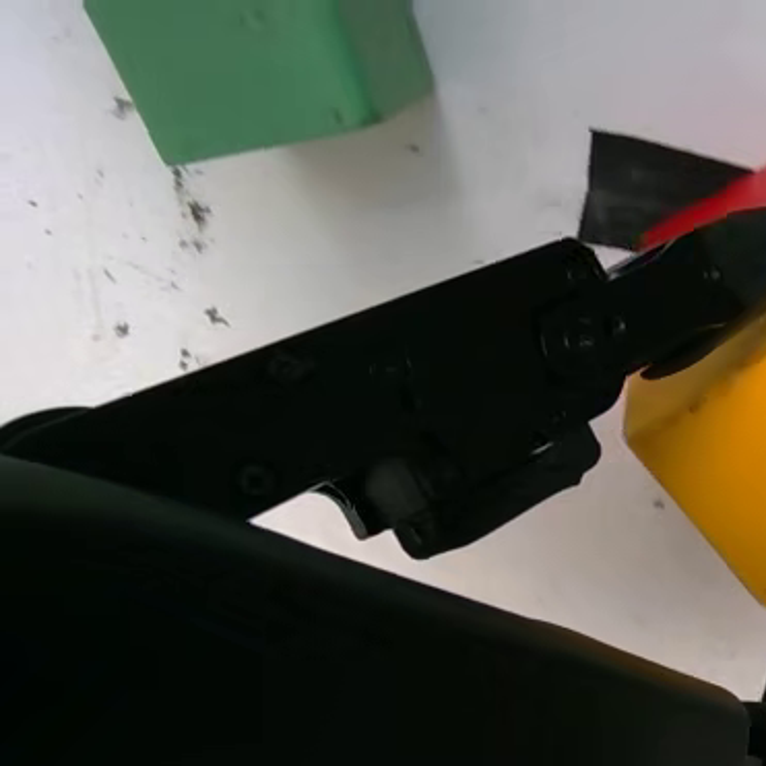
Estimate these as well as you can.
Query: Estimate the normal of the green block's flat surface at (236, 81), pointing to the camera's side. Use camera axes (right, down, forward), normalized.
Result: (-0.34, 0.48, -0.81)
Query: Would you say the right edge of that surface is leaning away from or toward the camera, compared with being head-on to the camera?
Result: Toward.
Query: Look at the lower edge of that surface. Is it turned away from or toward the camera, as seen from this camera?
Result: Away.
